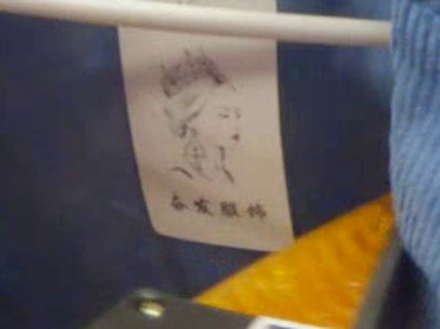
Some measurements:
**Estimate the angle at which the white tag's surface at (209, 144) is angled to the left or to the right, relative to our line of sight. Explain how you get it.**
Normal (right, down, forward): x=-0.25, y=0.43, z=-0.87
Result: 17° left

